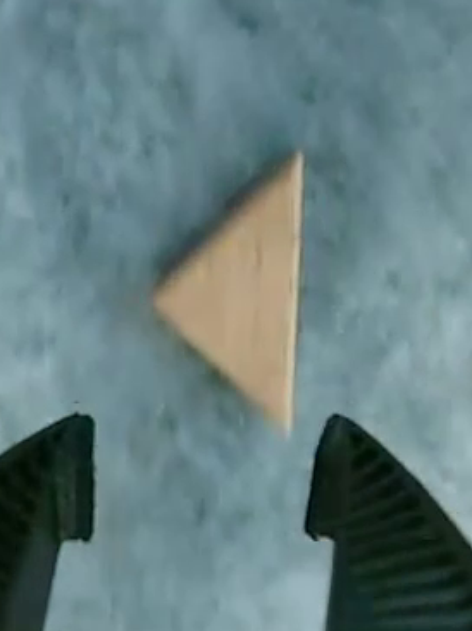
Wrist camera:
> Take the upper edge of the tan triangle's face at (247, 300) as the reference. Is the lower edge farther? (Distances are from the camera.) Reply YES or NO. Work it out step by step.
Normal (right, down, forward): [0.11, 0.35, -0.93]
Result: YES
